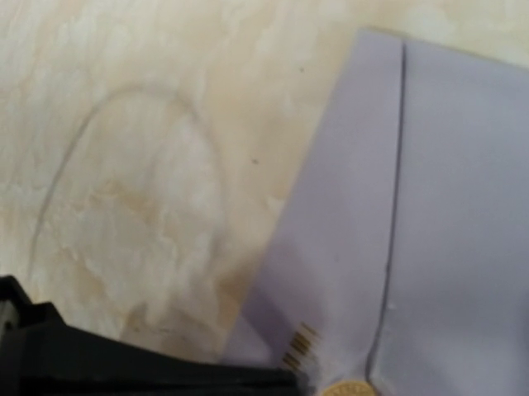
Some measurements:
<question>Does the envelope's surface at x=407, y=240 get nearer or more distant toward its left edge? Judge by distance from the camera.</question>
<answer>More distant</answer>
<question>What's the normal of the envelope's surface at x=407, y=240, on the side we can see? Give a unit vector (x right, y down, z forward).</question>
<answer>x=-0.57, y=-0.11, z=-0.81</answer>
